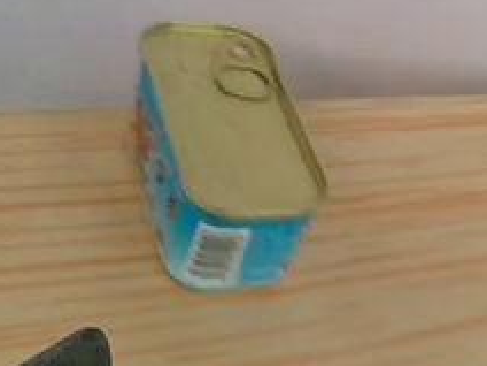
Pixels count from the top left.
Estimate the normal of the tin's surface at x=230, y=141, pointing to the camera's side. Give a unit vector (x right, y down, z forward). [0.26, -0.67, -0.70]
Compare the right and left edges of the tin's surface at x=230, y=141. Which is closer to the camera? left
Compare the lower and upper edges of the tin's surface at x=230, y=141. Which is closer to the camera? lower
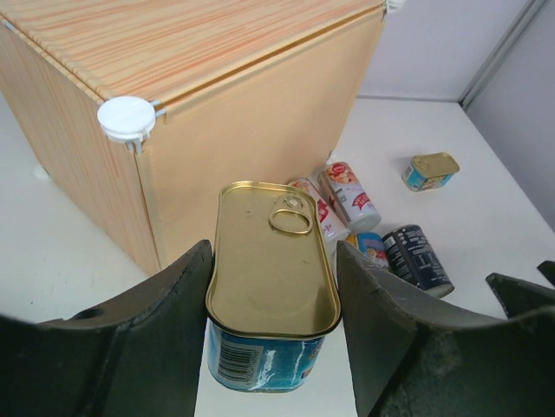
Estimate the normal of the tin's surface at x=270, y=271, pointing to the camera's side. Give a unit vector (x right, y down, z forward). [0.14, -0.78, -0.61]
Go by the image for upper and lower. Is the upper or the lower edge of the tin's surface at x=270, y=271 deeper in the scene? upper
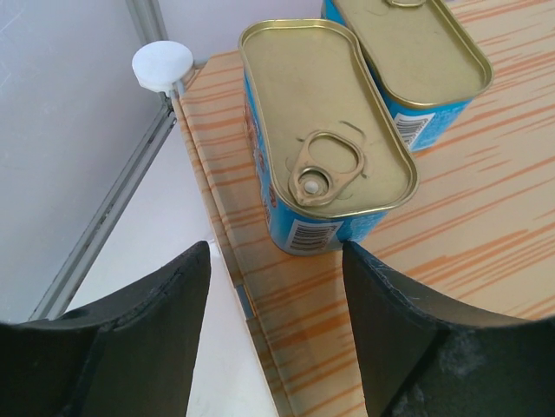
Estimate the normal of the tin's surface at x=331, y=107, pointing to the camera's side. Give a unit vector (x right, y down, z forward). [0.08, -0.41, -0.91]
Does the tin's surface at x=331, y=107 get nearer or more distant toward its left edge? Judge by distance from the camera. nearer
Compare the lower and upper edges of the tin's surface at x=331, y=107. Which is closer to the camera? lower
